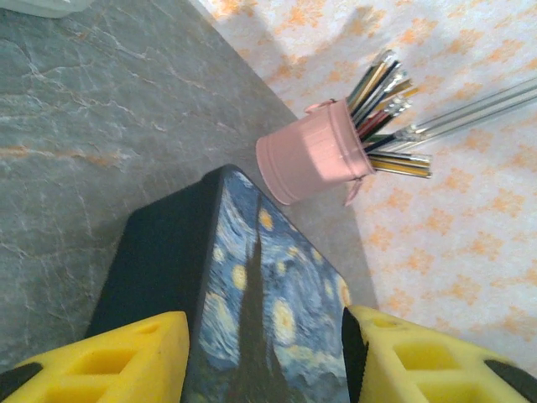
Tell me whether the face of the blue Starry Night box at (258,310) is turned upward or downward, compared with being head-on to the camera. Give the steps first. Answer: Normal (right, down, forward): (0.85, -0.33, -0.42)
Result: Up.
